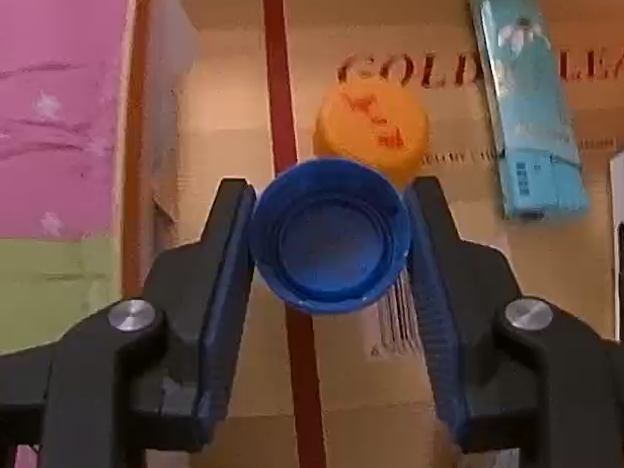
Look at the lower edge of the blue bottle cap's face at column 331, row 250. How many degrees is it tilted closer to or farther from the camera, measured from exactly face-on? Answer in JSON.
{"direction": "closer", "degrees": 7}
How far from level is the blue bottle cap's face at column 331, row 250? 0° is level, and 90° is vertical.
12°.
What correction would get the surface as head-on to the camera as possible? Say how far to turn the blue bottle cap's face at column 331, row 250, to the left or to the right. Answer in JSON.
{"turn": "right", "degrees": 1}
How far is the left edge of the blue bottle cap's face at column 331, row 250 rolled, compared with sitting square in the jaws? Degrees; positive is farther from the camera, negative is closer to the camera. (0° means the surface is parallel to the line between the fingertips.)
2
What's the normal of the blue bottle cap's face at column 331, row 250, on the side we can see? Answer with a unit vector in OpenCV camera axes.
[-0.05, -0.14, -0.99]
